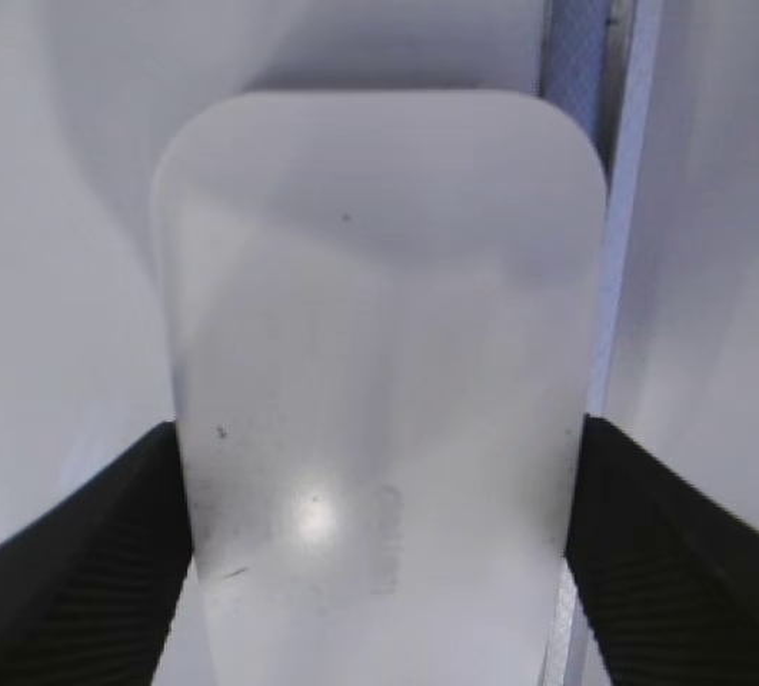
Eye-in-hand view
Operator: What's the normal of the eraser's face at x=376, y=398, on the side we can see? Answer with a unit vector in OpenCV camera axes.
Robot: x=0.02, y=0.35, z=-0.94
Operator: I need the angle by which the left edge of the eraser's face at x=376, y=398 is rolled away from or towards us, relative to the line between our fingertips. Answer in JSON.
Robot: {"direction": "none", "degrees": 0}
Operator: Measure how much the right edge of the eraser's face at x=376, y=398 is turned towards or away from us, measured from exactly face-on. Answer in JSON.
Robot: {"direction": "away", "degrees": 1}
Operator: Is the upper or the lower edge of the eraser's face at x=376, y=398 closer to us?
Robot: Upper.
